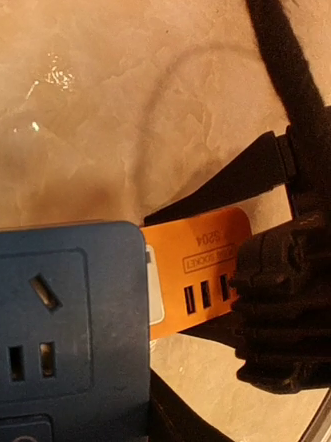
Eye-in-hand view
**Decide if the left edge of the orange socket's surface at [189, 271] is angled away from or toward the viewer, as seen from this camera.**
Toward.

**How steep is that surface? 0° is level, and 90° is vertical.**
3 deg.

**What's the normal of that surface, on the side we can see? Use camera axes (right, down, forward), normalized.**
(0.42, -0.09, -0.90)

